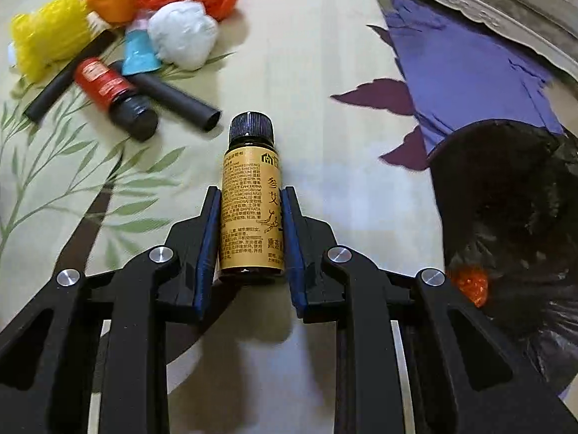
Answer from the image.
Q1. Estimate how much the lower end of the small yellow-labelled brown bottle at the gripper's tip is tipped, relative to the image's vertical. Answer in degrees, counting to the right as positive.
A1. 0

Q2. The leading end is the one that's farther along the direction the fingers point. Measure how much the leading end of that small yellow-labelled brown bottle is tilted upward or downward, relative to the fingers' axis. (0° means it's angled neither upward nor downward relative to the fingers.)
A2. up by 36 deg

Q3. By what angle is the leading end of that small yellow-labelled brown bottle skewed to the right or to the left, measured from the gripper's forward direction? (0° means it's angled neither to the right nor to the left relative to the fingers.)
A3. 0 deg

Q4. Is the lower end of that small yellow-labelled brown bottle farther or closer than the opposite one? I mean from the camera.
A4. closer

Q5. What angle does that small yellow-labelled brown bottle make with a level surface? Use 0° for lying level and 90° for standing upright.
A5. 0 deg

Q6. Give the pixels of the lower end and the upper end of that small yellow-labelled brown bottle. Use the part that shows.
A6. (249, 281) and (250, 112)

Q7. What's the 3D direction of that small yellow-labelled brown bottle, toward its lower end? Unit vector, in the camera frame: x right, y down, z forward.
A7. x=0.06, y=0.93, z=-0.36

